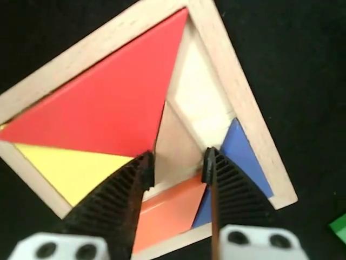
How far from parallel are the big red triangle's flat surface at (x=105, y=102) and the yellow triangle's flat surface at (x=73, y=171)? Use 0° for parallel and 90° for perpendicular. 4°.
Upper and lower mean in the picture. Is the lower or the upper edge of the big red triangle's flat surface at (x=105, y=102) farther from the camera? Lower.
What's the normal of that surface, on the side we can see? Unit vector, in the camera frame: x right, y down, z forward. [0.08, 0.48, -0.87]
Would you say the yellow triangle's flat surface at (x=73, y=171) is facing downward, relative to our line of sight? Yes.
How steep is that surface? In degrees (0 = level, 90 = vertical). 1°.
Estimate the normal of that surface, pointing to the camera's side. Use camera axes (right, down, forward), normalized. [0.03, 0.44, -0.90]
